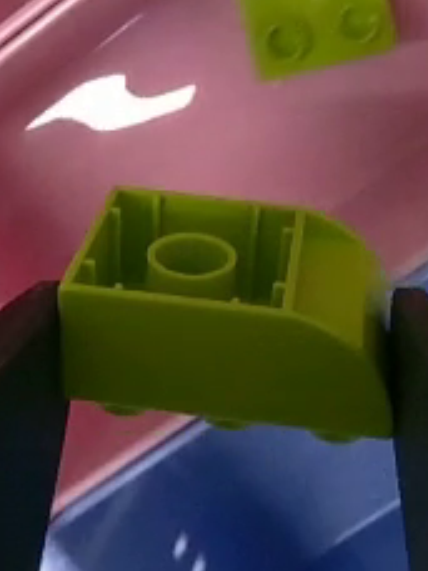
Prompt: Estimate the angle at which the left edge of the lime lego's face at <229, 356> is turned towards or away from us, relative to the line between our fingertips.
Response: 7° away.

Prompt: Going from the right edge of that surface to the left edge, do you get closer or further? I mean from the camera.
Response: Further.

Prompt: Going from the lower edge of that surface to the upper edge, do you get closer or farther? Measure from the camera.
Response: Closer.

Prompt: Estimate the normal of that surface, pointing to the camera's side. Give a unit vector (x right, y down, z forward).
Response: (-0.18, 0.53, -0.83)

